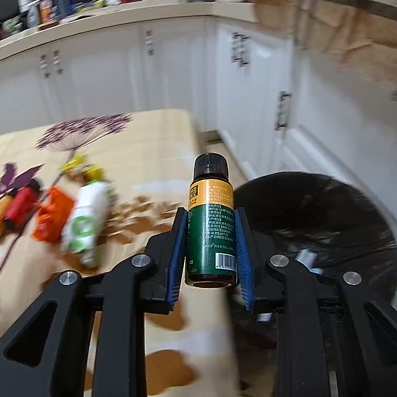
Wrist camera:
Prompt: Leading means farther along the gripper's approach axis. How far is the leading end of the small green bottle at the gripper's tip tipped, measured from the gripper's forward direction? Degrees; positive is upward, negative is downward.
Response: 32

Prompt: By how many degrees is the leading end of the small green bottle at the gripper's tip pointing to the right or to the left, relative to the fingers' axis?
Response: 1° to the right.

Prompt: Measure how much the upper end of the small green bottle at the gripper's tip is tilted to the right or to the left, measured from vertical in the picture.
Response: 1° to the right.

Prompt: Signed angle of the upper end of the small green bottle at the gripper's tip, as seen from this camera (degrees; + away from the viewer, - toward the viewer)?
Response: 30

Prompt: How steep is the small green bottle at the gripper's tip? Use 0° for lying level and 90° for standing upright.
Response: 10°.

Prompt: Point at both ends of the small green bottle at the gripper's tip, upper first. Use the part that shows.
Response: (x=212, y=153) and (x=210, y=287)

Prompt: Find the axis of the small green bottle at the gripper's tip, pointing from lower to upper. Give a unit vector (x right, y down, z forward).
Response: [0.05, -0.84, 0.55]

